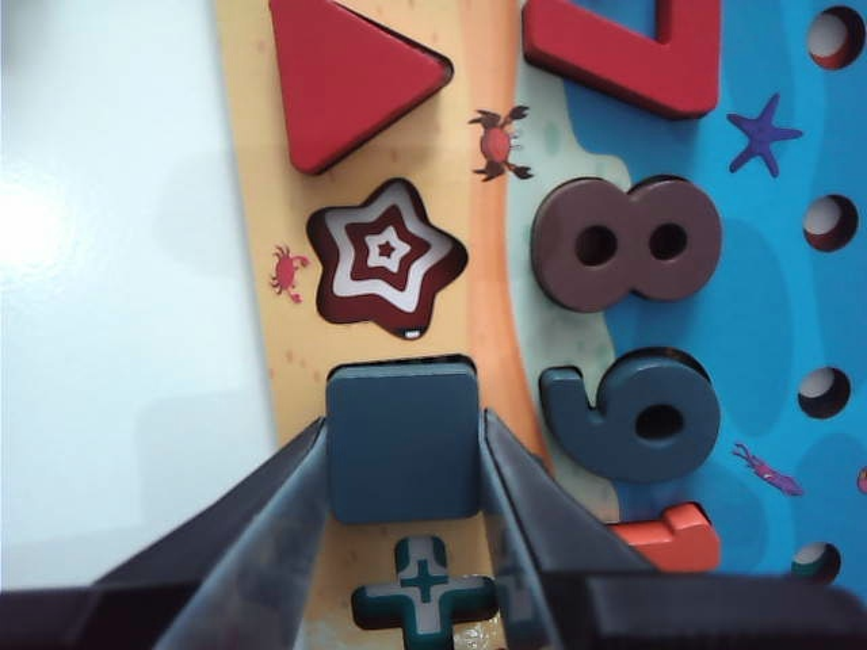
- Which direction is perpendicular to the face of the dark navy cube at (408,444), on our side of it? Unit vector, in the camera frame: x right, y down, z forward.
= x=0.00, y=0.10, z=-1.00
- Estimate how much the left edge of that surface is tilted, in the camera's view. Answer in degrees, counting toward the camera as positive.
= -2
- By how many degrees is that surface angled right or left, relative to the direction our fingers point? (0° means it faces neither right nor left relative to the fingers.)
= 1° left
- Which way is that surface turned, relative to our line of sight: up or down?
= down
